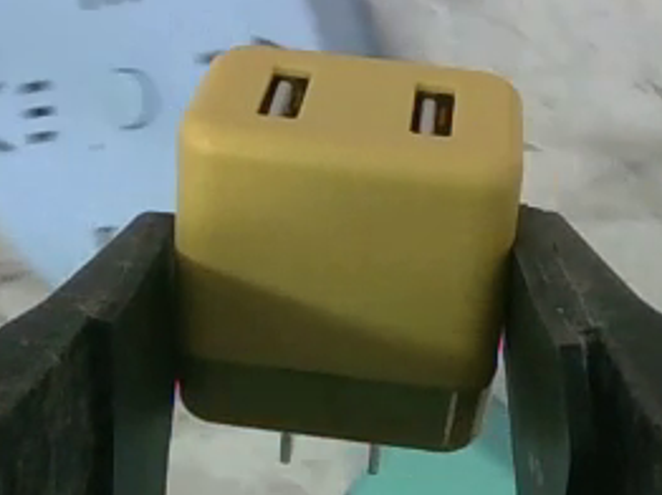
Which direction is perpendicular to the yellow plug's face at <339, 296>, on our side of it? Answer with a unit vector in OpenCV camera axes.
(-0.13, 0.51, -0.85)

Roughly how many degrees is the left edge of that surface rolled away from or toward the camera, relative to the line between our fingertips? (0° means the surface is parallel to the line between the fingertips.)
away by 5°

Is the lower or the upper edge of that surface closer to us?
upper

